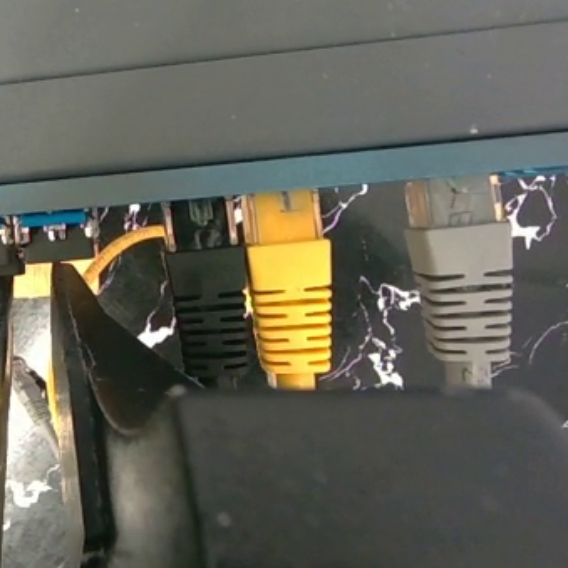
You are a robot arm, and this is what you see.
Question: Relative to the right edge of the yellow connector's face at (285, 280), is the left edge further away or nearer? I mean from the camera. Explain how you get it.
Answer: Normal (right, down, forward): (0.22, 0.16, -0.96)
Result: Nearer.

